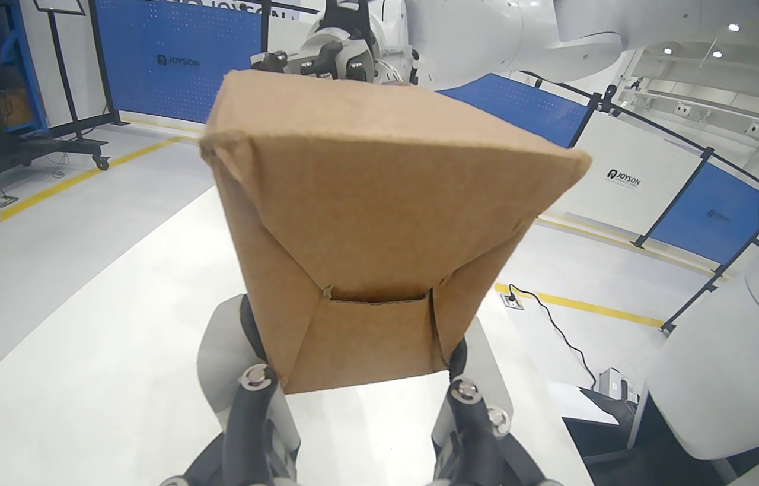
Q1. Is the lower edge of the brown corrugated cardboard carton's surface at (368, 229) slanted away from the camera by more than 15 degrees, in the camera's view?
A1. Yes

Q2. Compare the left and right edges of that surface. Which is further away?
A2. The right edge

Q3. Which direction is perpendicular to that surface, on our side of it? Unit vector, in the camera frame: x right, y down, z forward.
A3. [0.21, 0.53, -0.82]

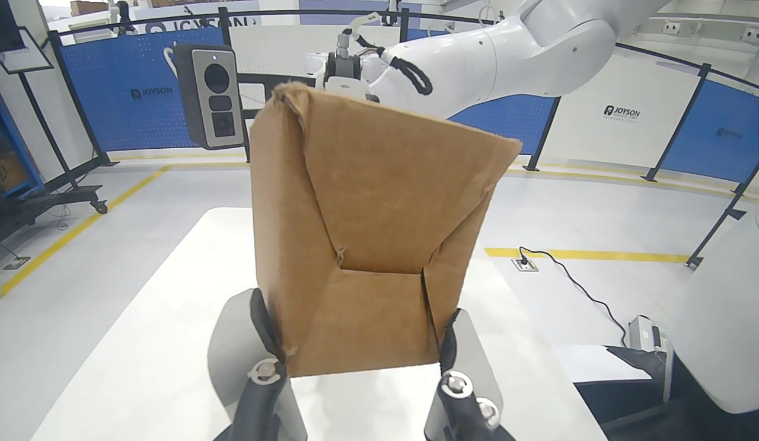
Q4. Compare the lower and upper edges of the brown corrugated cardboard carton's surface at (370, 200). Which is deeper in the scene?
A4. The lower edge

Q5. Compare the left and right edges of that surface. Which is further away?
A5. The right edge

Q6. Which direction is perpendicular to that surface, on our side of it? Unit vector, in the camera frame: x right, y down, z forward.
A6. [0.28, 0.28, -0.92]

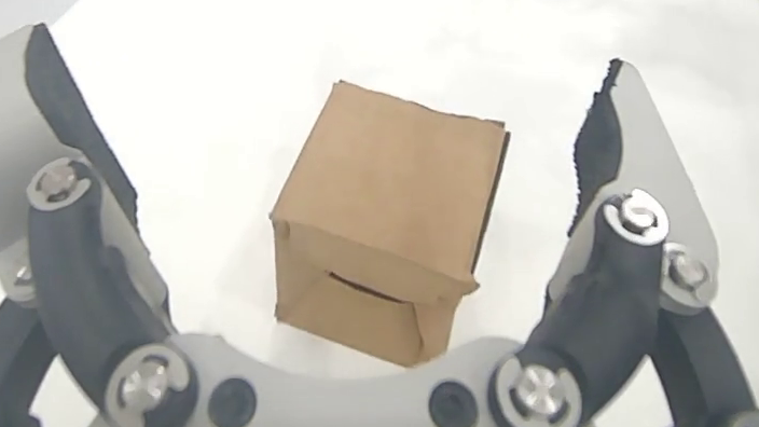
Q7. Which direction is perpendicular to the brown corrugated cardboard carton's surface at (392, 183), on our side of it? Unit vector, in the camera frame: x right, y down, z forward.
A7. [0.07, -0.52, -0.85]

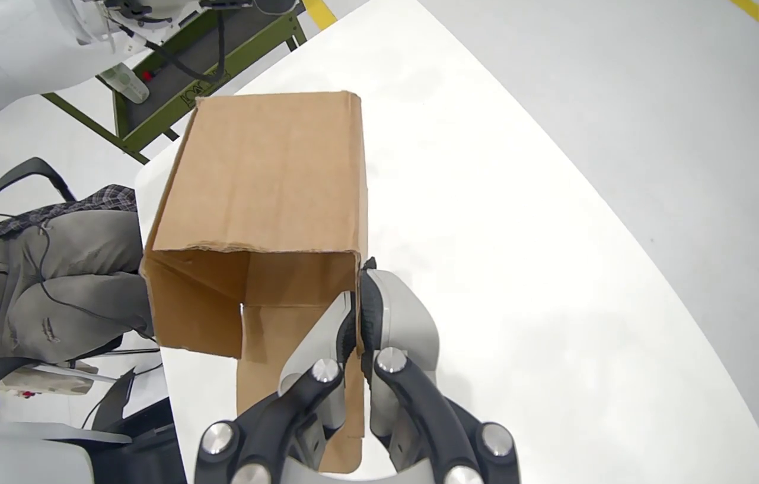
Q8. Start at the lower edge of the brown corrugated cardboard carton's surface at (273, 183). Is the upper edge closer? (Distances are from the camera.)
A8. No

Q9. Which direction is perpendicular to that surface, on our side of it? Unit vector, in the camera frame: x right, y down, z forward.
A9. [0.03, -0.43, -0.90]

